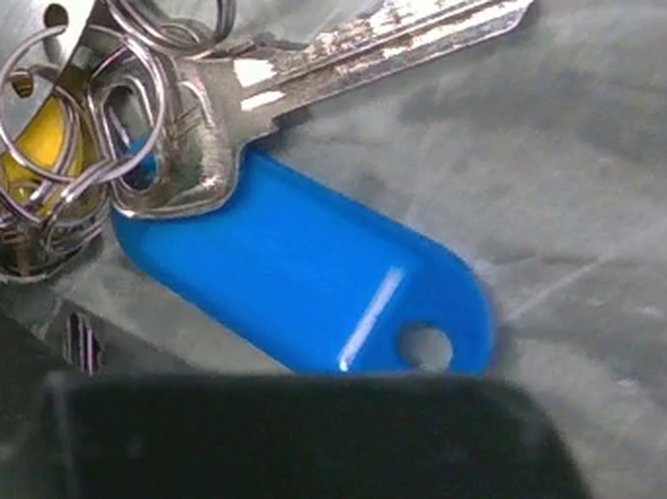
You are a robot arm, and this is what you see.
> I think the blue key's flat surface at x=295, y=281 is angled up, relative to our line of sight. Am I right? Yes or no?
no
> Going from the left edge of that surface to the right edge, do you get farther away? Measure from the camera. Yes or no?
no
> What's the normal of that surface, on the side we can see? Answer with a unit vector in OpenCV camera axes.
[-0.31, 0.21, -0.93]
